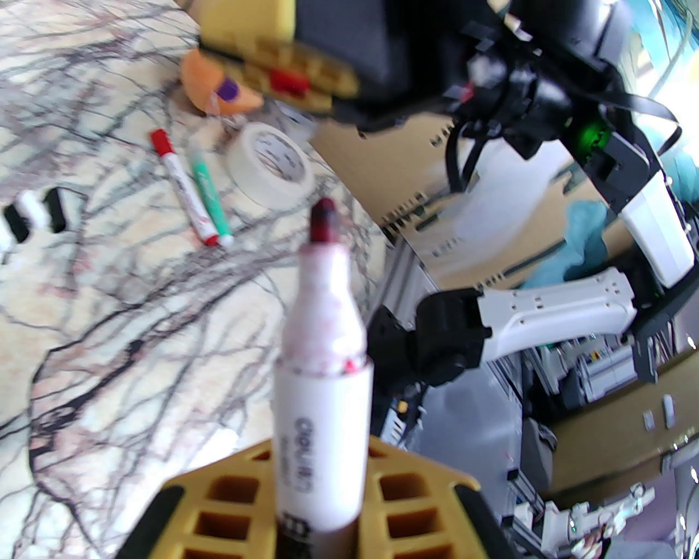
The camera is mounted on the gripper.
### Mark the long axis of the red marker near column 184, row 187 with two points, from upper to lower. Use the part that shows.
column 156, row 129 and column 214, row 245

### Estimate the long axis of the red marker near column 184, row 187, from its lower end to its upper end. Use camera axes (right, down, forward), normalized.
(-0.51, -0.86, -0.02)

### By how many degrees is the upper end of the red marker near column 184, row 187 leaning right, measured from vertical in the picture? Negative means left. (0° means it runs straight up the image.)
-26

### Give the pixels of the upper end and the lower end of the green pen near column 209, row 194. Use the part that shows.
column 190, row 142 and column 230, row 246

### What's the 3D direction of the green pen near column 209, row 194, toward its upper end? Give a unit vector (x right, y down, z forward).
(-0.45, -0.87, 0.19)

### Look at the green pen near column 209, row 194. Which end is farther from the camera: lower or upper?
The upper end

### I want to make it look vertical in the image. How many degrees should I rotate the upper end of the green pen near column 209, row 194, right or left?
Turn it 21 deg right

